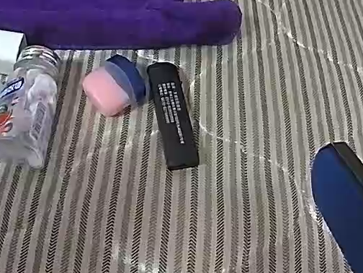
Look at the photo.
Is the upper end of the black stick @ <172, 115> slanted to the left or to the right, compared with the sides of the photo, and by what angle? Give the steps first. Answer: Ends: upper <158, 62>; lower <185, 168>
Result: 14 deg left
